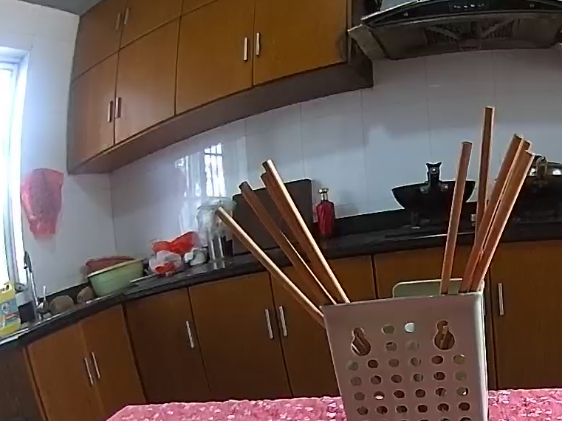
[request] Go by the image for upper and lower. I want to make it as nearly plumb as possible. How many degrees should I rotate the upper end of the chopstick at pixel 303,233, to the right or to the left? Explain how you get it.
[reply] Ends: upper 261,163; lower 347,303
Axis, lower to upper (right, down, forward): [-0.54, -0.84, -0.09]
Up: [-0.13, -0.99, 0.05]
Result: turn it right by 25 degrees
